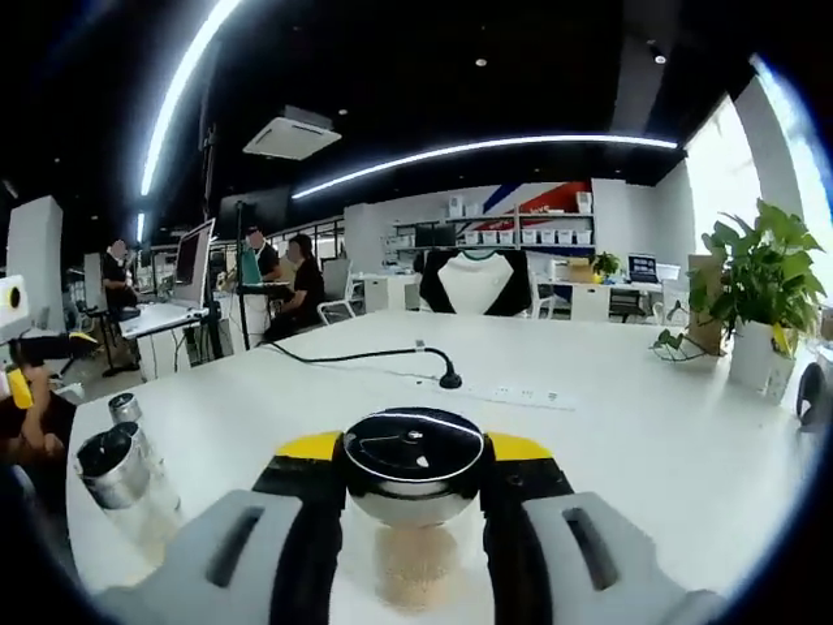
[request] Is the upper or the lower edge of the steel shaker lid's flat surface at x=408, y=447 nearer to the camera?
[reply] lower
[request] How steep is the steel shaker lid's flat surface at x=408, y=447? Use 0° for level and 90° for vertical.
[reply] 3 deg
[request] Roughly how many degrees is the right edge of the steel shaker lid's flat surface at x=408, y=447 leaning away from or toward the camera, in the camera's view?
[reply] 0 deg
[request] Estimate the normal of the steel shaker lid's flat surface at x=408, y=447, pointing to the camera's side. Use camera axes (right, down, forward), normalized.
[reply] [0.01, -0.98, -0.18]
